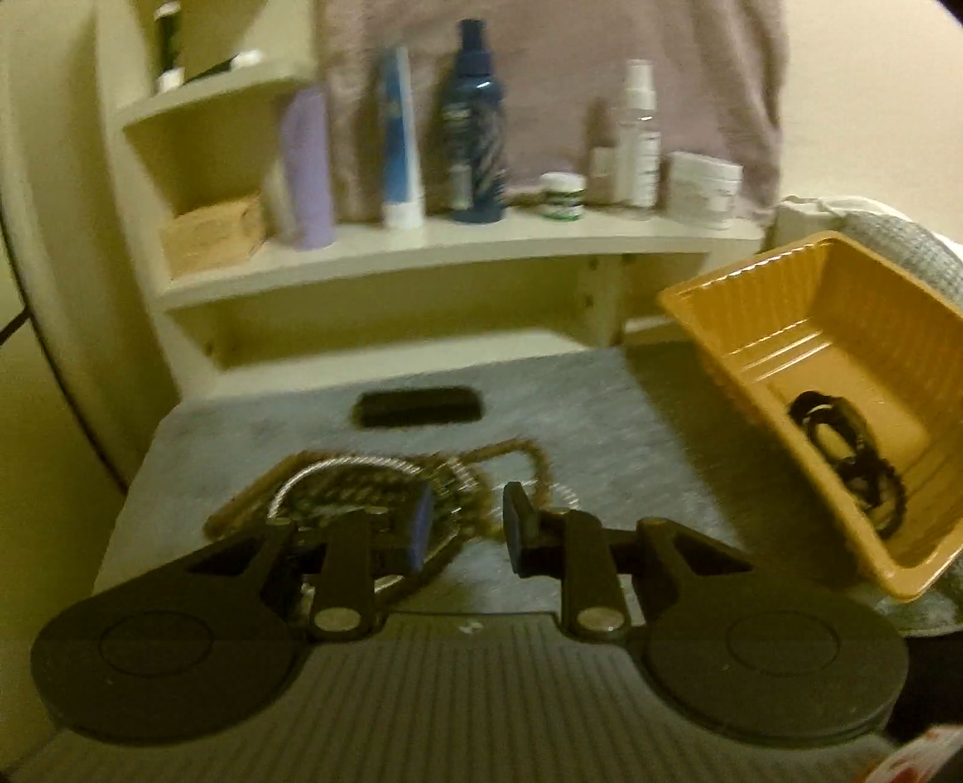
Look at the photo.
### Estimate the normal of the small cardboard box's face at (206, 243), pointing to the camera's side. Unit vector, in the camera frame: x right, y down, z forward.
x=0.23, y=0.44, z=-0.87

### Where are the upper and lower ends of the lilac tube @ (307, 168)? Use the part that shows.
(301, 88) and (316, 249)

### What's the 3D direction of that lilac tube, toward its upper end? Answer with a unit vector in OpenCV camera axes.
x=0.00, y=-0.83, z=-0.56

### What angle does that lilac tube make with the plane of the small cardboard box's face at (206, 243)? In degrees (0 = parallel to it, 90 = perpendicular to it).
6 deg

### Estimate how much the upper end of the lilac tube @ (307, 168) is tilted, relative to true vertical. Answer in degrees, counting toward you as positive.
-1

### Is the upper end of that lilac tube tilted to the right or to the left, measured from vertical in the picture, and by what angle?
Left by 5 deg

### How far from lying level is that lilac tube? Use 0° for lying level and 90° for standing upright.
88 deg

